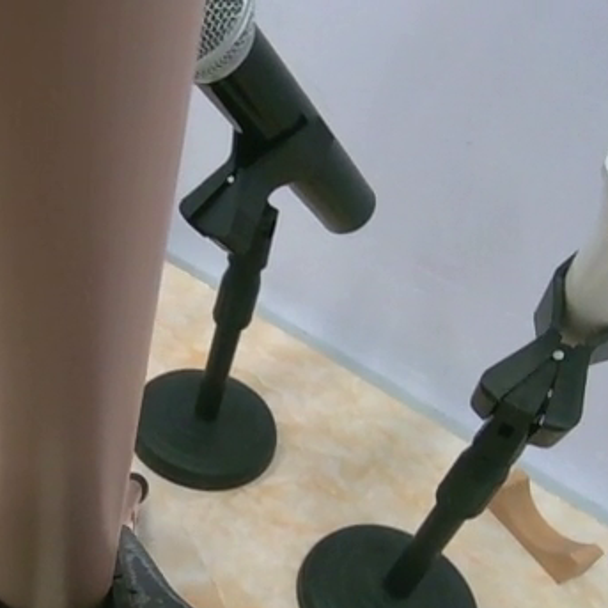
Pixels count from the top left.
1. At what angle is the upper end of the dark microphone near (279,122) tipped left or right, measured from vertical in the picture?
40 deg left
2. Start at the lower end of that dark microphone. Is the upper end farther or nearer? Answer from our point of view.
nearer
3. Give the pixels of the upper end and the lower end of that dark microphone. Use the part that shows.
(192,17) and (363,224)
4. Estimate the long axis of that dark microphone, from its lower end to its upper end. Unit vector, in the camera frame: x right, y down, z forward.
[-0.37, -0.31, -0.87]
